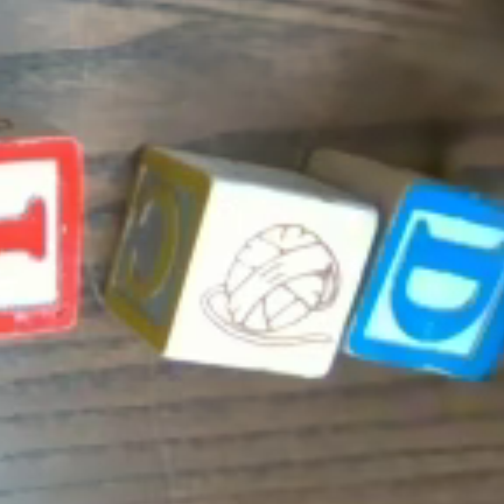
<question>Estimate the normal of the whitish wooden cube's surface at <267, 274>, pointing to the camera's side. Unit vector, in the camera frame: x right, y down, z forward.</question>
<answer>[0.44, 0.25, -0.86]</answer>
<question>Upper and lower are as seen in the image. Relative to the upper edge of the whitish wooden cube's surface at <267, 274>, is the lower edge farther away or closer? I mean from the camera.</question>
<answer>farther away</answer>
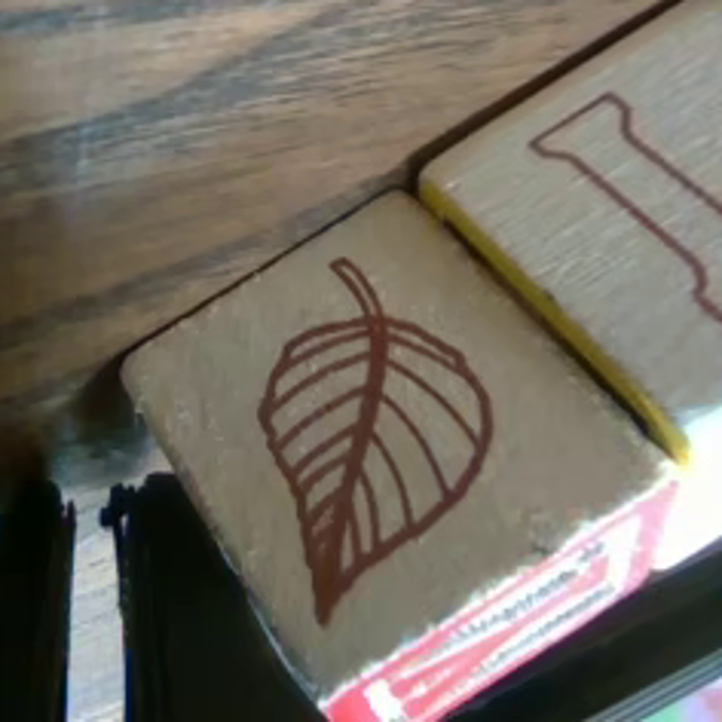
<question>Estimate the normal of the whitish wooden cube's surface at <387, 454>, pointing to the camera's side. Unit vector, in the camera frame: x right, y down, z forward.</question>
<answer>[0.01, -0.39, -0.92]</answer>
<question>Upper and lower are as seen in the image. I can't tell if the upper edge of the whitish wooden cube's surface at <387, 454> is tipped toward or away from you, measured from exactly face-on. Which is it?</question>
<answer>away</answer>
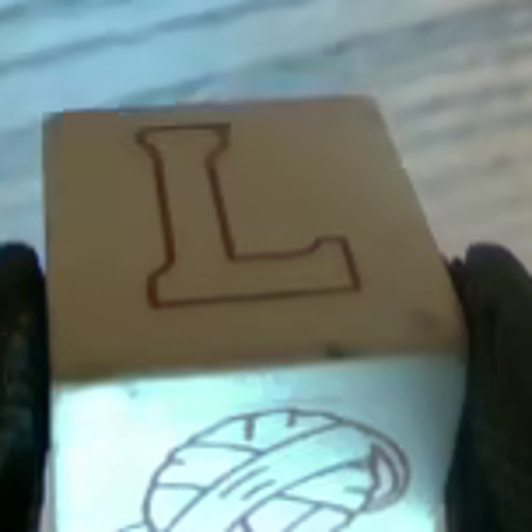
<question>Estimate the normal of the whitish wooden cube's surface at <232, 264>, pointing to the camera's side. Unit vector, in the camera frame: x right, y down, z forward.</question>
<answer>[0.03, -0.65, -0.76]</answer>
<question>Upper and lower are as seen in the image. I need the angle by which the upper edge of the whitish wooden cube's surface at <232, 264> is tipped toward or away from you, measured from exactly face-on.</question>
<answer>away by 40°</answer>
